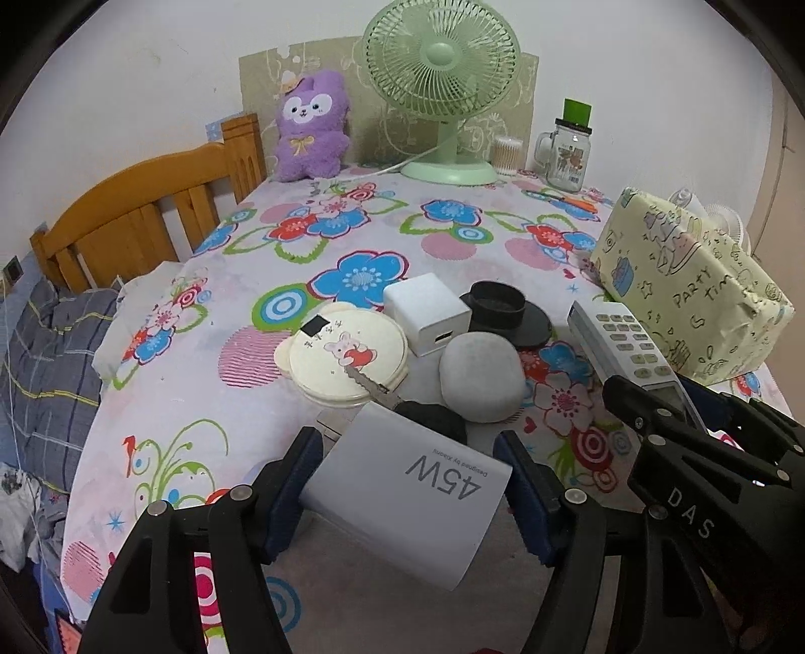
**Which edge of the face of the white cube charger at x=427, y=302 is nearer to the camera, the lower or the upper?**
lower

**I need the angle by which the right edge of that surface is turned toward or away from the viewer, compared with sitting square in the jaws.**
0 degrees

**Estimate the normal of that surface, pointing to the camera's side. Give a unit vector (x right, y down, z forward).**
[0.00, -0.70, -0.71]

